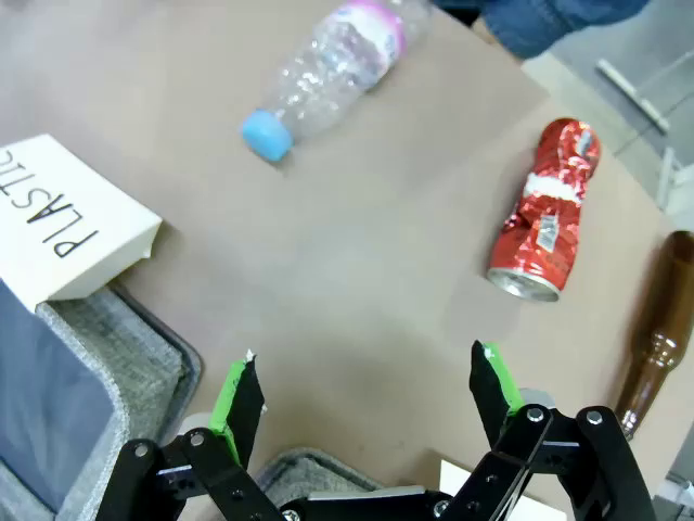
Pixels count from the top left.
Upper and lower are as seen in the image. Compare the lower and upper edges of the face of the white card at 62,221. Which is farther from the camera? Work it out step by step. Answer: Normal (right, down, forward): (0.46, -0.70, -0.54)
Result: The upper edge.
